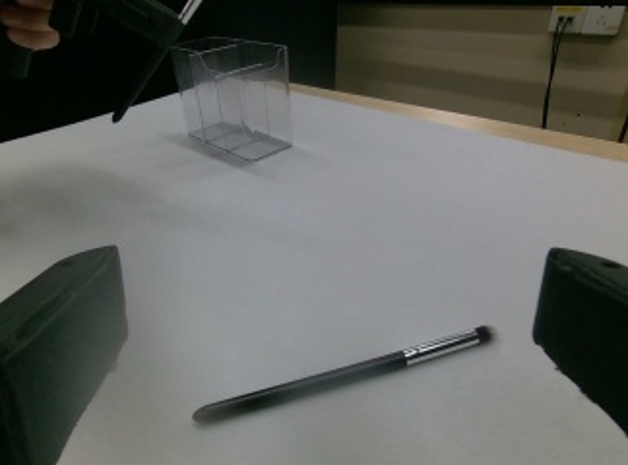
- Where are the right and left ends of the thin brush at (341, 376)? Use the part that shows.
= (492, 332) and (192, 418)
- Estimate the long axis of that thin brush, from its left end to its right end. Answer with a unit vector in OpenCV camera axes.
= x=0.95, y=-0.21, z=0.22
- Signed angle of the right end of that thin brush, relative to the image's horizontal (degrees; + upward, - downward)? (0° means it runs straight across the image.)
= 16
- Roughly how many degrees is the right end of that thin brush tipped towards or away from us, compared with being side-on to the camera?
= 13° away.
